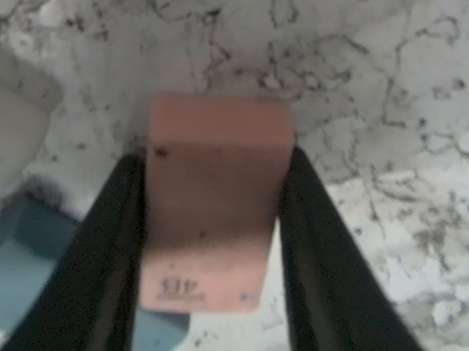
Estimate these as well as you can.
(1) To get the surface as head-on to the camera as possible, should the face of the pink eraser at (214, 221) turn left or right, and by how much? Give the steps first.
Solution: Normal (right, down, forward): (0.06, 0.75, -0.66)
Result: turn it left by 2 degrees
